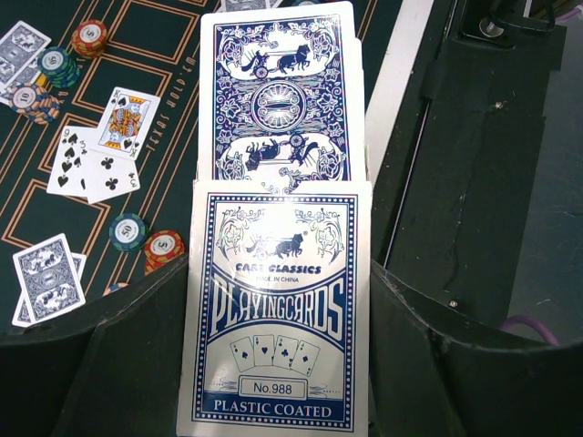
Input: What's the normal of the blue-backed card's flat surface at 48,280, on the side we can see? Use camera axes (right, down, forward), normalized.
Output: [-0.03, -0.23, -0.97]
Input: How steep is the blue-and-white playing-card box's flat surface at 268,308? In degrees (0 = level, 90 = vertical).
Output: 4°
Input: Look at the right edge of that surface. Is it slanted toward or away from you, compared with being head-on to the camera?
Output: toward
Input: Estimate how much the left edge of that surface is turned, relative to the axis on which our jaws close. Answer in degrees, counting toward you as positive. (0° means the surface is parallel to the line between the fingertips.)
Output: -5
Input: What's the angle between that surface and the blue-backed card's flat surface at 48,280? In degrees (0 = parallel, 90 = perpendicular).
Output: 4°
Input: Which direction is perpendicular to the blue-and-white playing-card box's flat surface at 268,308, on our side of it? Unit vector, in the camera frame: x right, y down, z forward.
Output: [-0.09, -0.20, -0.98]
